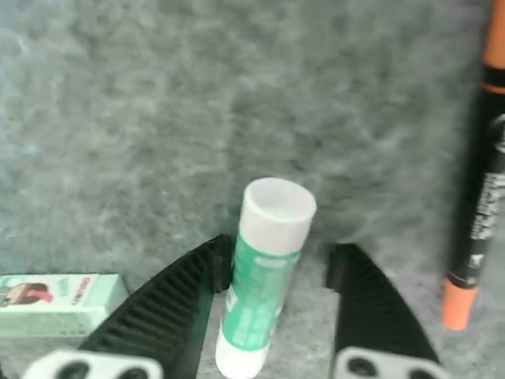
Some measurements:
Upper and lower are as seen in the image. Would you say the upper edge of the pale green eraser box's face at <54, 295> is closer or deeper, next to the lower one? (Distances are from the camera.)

Deeper

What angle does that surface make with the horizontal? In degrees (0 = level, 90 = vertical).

89°

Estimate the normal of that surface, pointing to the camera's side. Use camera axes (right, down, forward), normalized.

[-0.03, -0.82, -0.57]

